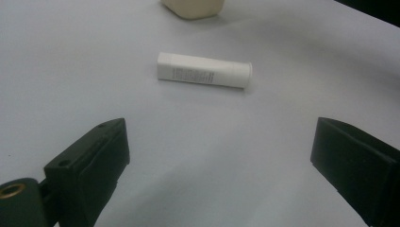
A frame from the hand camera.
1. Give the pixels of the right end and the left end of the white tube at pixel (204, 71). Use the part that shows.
(251, 75) and (157, 66)
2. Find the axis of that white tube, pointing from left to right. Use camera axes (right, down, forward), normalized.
(0.99, 0.08, 0.08)
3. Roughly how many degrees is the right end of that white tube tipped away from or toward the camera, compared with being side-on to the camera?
5° away
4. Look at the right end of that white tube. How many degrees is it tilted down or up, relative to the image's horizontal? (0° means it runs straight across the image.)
6° down
